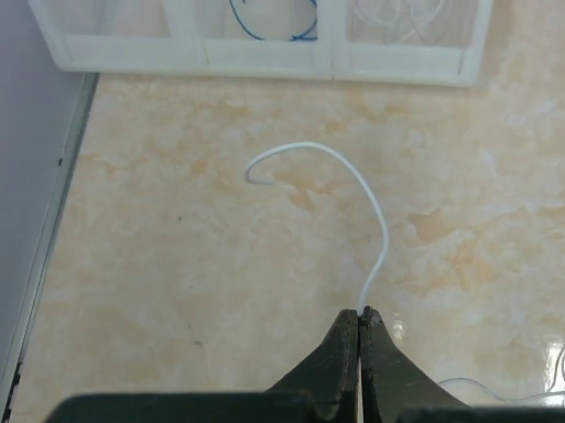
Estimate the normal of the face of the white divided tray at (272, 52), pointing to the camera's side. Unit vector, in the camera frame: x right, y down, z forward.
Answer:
[-0.20, 0.61, -0.77]
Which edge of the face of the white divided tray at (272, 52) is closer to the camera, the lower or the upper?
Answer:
the upper edge
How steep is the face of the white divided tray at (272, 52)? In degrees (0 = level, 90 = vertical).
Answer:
53 degrees
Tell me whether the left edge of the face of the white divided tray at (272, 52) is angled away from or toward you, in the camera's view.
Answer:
away from me
